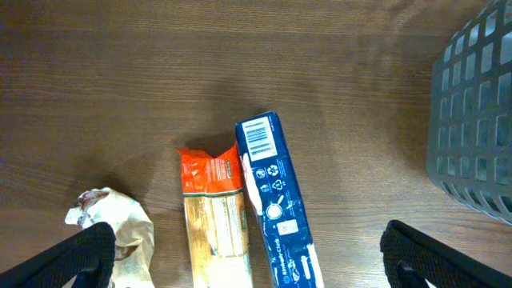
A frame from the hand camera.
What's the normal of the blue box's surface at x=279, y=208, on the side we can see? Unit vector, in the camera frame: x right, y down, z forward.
[-0.06, -0.03, -1.00]

